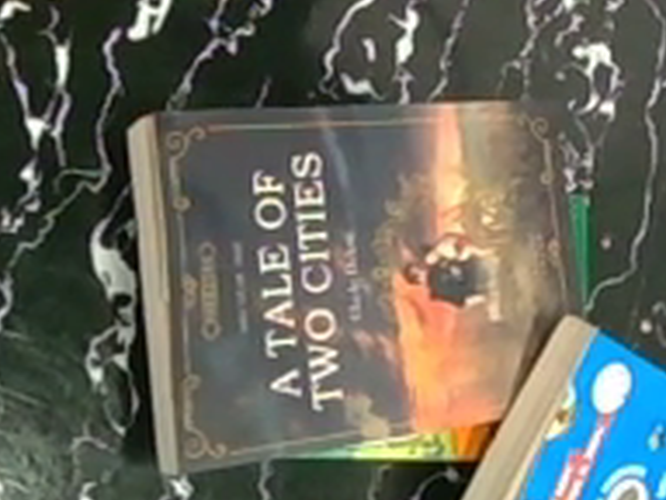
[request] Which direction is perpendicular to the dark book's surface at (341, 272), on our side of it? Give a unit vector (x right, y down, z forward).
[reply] (0.47, -0.05, -0.88)
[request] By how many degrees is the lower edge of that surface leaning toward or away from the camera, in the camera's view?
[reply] toward the camera by 2 degrees
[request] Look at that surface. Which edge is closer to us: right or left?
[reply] the left edge
